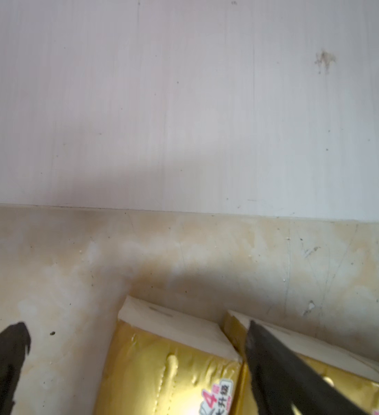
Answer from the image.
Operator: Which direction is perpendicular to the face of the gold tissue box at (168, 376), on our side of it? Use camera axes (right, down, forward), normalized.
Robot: x=0.18, y=-0.20, z=-0.96
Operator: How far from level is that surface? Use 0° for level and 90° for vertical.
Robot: 5 degrees.
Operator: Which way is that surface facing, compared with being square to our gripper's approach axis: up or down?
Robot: Up.
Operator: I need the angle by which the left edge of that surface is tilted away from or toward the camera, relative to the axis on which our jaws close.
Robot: 3 degrees away from the camera.
